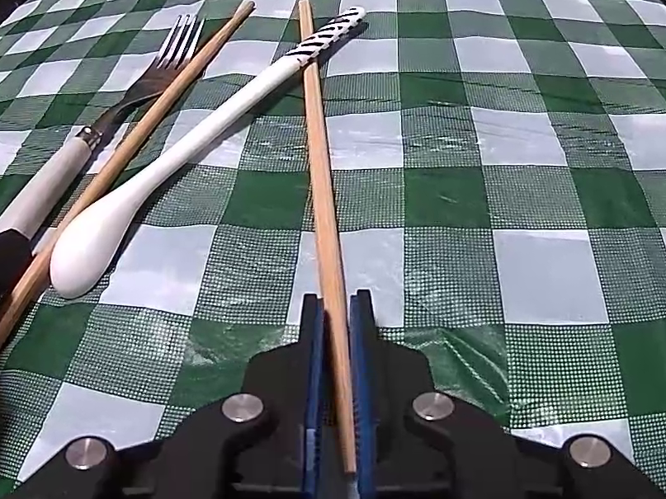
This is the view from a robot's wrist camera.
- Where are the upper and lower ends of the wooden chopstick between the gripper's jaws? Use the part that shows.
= (309, 61) and (352, 473)
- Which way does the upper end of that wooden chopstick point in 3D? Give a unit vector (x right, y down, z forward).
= (-0.08, -0.77, 0.63)
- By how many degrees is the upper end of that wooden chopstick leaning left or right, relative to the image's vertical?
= Left by 6 degrees.
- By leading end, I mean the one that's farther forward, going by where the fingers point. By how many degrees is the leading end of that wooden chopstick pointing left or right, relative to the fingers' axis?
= Left by 6 degrees.
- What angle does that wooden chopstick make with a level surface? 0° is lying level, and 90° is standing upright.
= 1 degree.
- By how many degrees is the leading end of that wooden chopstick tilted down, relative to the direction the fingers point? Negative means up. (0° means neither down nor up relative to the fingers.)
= -29
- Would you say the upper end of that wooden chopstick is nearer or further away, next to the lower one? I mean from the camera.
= Further away.
